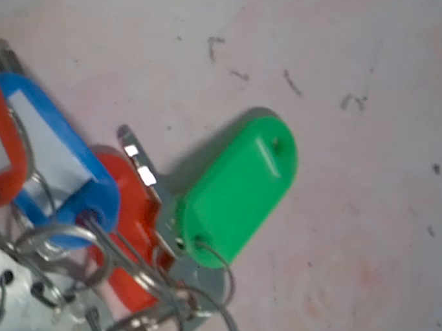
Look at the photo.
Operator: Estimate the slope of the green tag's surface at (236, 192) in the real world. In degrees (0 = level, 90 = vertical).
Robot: 4°
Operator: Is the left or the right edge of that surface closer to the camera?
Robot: The left edge
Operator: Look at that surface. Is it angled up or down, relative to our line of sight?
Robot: Down
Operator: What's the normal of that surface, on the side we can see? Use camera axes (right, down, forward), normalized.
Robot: x=0.79, y=0.15, z=-0.59
